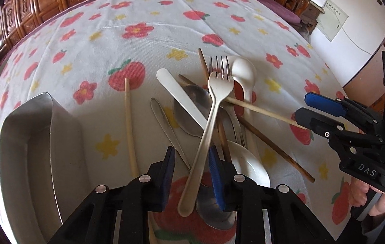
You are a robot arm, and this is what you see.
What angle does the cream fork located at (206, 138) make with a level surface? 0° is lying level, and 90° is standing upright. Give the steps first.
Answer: Ends: upper (226, 58); lower (183, 216)
Axis, lower to upper (right, down, forward): (0.27, -0.95, 0.18)
Up: (0.11, -0.40, -0.91)
Result: 14 deg
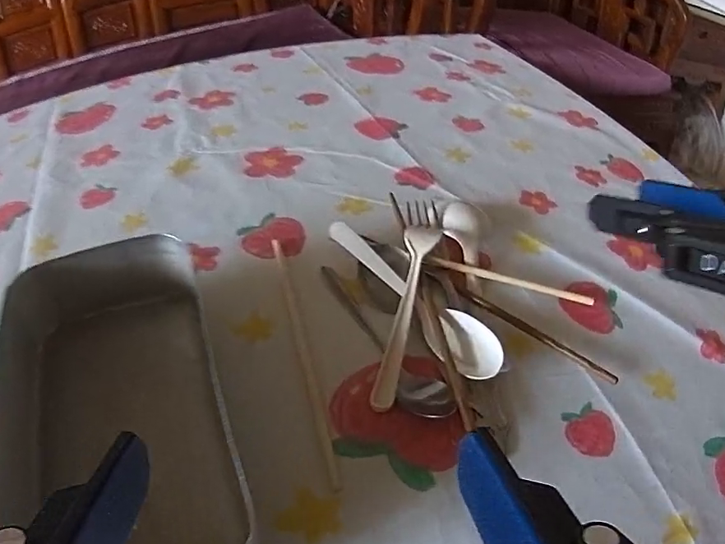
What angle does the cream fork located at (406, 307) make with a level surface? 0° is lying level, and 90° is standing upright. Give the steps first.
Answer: Ends: upper (429, 202); lower (379, 411)
Axis, lower to upper (right, down, forward): (0.24, -0.85, 0.47)
Up: (0.05, -0.72, -0.69)
Result: 17 deg
